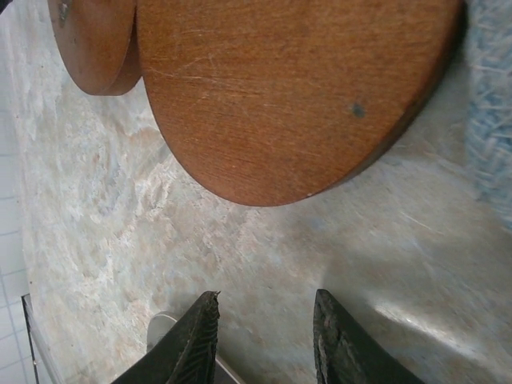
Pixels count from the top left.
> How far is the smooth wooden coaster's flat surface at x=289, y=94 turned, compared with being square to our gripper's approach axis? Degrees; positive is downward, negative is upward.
-12
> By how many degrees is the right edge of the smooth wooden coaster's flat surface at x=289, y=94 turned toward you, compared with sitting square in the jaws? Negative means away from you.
42
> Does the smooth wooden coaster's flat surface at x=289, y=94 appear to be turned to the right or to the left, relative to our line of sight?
To the left
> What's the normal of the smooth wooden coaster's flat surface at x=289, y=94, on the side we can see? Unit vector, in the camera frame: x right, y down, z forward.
[-0.68, 0.19, -0.71]
